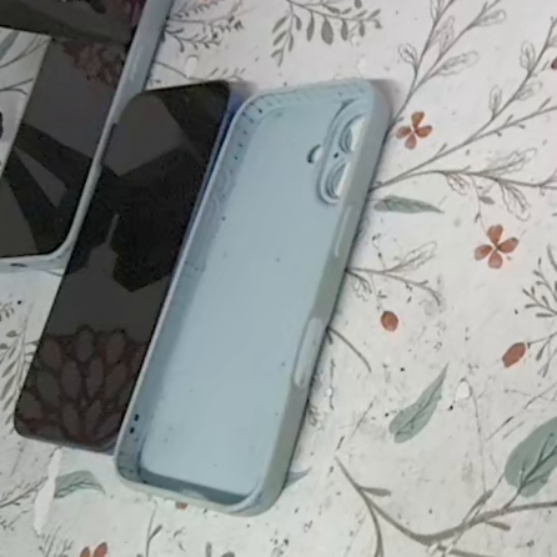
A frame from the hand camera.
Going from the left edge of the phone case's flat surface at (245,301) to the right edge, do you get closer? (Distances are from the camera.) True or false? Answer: True
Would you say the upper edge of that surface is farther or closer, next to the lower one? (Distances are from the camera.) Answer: Farther
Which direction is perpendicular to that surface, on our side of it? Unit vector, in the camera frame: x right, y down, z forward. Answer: [-0.65, -0.42, -0.64]
